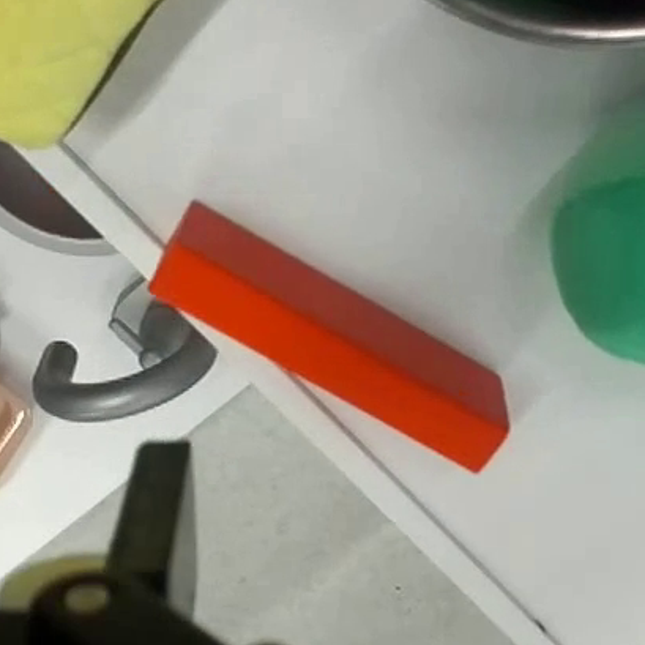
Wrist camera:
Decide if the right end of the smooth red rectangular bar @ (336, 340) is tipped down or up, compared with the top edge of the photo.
down
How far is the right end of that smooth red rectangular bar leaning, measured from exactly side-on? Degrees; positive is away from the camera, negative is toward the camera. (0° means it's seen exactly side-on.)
9
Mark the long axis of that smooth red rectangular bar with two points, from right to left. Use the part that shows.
(507, 435) and (166, 245)
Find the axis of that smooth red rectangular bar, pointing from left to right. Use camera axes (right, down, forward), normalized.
[0.86, 0.48, 0.14]
